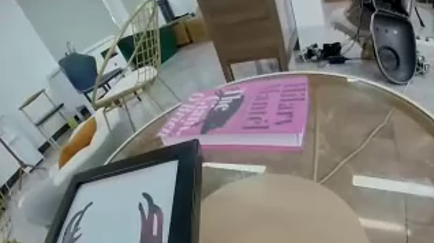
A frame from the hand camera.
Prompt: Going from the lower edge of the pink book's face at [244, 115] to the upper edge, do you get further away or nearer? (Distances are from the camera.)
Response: Further away.

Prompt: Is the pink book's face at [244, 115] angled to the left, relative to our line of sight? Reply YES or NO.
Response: YES

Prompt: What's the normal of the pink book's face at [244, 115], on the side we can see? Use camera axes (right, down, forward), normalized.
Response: [-0.30, -0.82, -0.50]

